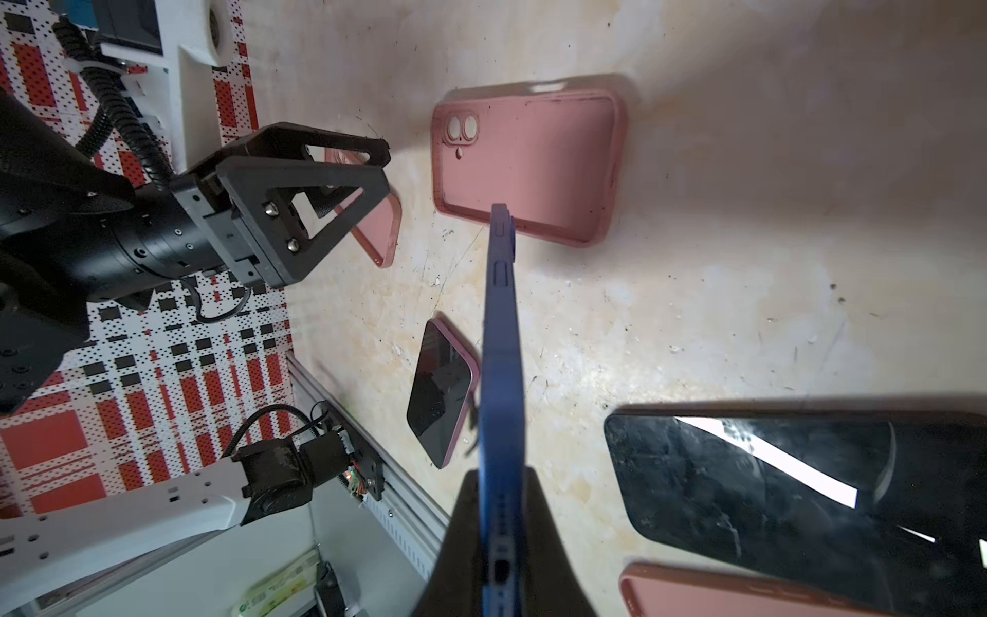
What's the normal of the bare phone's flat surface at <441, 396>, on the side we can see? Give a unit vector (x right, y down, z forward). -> x=-0.71, y=0.23, z=-0.67
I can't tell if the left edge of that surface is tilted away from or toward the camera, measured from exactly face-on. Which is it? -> away
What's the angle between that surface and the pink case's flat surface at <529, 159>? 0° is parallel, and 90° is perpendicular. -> 1°
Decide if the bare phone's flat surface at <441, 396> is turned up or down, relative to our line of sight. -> down
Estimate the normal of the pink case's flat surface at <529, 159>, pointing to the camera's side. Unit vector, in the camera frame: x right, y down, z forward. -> x=-0.70, y=0.21, z=-0.68
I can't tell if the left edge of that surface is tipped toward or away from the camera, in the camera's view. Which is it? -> away
